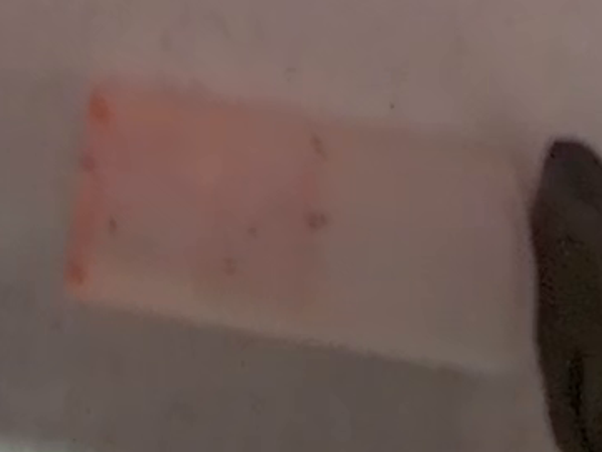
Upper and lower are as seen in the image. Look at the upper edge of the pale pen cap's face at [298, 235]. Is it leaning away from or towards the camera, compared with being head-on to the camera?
Towards the camera
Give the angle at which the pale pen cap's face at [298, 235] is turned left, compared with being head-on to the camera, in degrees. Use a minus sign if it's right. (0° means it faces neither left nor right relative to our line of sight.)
-5
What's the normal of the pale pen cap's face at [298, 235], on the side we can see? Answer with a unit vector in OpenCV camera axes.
x=0.08, y=0.47, z=-0.88
